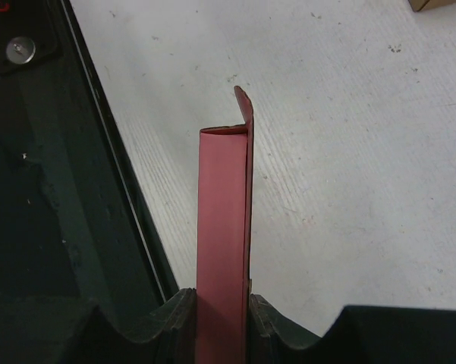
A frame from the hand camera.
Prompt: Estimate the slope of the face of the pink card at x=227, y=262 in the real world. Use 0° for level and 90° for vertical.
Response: 13 degrees.

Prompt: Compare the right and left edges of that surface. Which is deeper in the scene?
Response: The left edge.

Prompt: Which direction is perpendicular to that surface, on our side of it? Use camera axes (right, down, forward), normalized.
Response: x=-0.25, y=-0.08, z=-0.96

